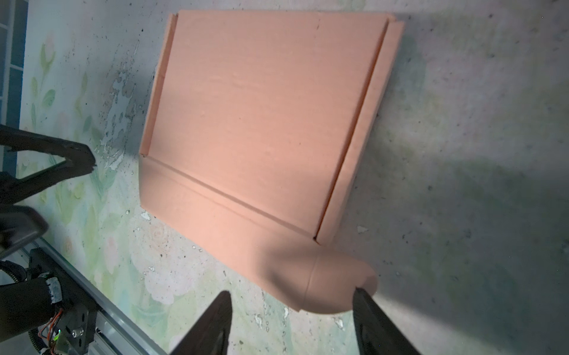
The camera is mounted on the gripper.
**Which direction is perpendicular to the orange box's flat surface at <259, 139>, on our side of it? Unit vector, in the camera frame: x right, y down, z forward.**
(-0.42, -0.03, -0.90)

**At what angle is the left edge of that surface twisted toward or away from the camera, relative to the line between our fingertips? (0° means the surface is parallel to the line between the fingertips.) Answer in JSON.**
{"direction": "away", "degrees": 24}

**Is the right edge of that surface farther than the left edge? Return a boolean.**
false

